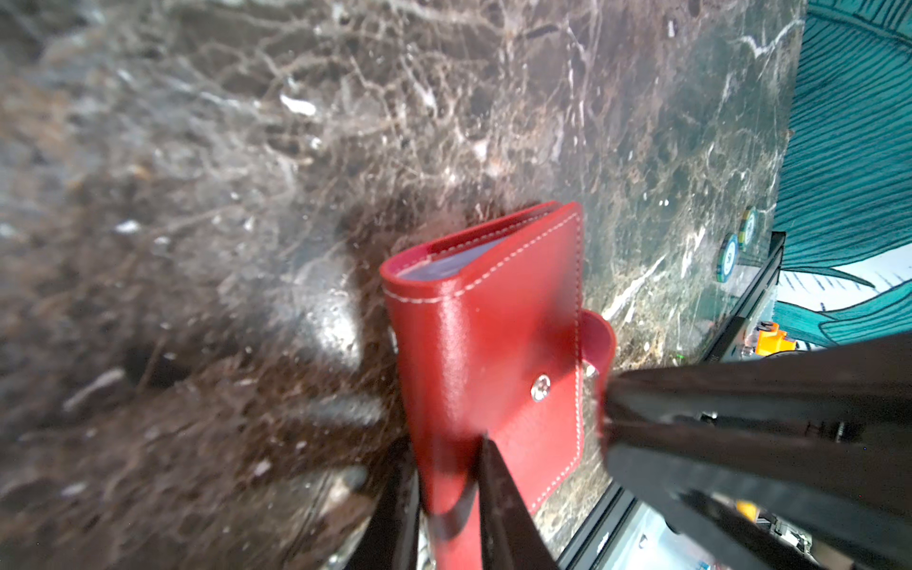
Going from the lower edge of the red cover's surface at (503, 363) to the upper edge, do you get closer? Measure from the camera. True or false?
true
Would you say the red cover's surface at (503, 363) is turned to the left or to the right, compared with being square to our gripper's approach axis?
right
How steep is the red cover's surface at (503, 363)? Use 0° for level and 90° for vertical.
3 degrees
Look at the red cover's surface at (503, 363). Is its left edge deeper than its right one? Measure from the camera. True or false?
false
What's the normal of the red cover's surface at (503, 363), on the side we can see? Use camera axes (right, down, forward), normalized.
[0.65, 0.22, -0.73]
